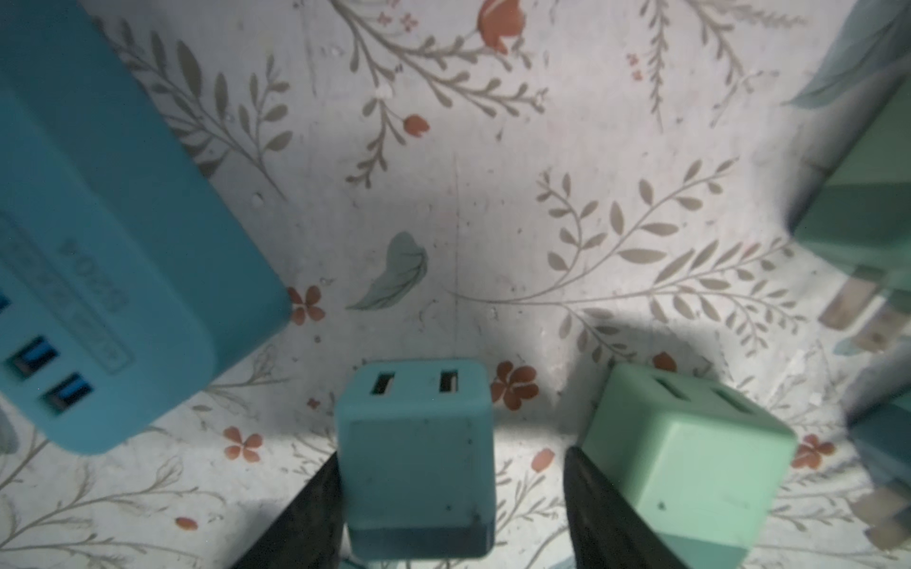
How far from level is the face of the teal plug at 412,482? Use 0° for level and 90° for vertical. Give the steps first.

Normal (right, down, forward): (-0.04, 0.15, -0.99)
Up: (-0.01, 0.27, -0.96)
Result: 7 degrees

